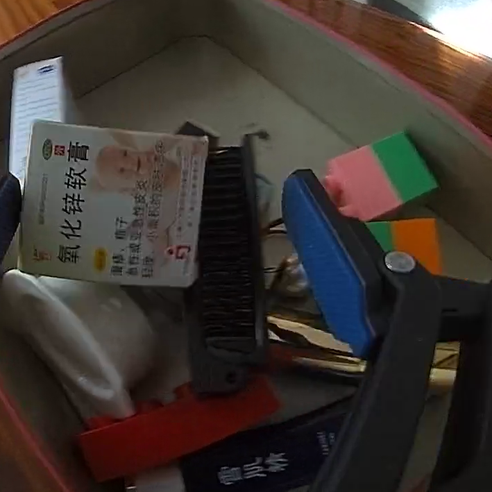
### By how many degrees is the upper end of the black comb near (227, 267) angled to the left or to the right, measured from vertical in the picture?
4° right.

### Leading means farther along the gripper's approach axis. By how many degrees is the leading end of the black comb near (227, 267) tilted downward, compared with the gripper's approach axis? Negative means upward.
-23

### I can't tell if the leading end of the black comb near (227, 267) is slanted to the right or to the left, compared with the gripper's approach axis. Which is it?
Right.

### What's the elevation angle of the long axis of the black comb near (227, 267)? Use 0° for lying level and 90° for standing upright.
7°.

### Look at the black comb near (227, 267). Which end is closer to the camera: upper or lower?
Lower.

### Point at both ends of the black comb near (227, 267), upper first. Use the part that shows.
(233, 136) and (216, 395)

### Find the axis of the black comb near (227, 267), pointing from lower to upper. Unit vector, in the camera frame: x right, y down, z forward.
x=0.01, y=-0.88, z=0.48

